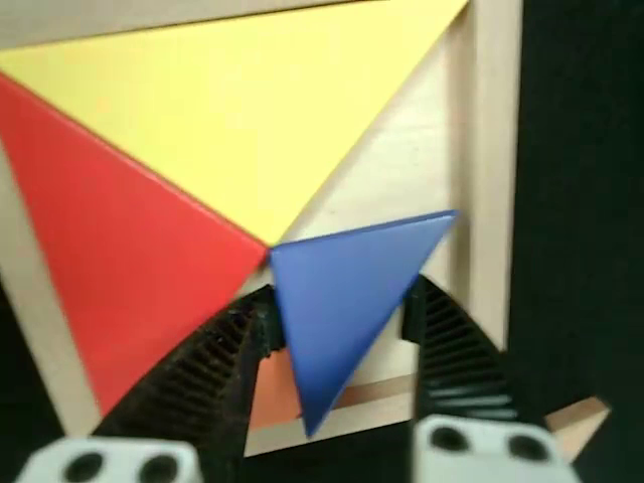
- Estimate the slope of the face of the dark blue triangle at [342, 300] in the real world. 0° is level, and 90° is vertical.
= 2°.
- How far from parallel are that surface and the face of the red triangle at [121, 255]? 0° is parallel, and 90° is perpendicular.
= 3°.
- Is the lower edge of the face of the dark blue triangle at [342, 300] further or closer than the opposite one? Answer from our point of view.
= Further.
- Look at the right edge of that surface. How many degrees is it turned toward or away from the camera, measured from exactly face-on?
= Away from the camera by 14°.
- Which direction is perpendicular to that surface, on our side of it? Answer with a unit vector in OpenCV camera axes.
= x=0.17, y=0.34, z=-0.92
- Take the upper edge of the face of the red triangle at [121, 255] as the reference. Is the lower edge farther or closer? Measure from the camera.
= Farther.
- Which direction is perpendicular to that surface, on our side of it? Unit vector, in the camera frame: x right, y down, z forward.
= x=0.16, y=0.38, z=-0.91
